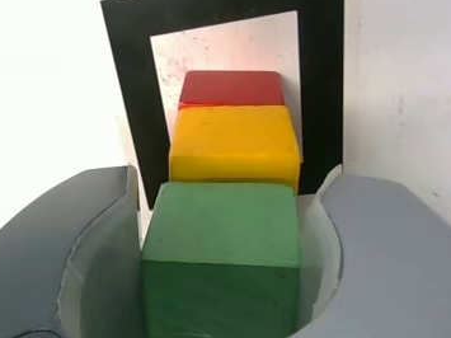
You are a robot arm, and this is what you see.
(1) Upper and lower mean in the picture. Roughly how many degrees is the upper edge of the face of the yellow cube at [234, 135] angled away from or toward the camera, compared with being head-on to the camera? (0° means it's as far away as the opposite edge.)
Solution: 63 deg away
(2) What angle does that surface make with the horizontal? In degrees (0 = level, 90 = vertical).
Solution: 88 deg
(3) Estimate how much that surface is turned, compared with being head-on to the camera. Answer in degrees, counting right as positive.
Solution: 0
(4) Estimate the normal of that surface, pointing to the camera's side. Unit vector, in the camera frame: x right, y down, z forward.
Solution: x=0.00, y=-0.86, z=-0.51
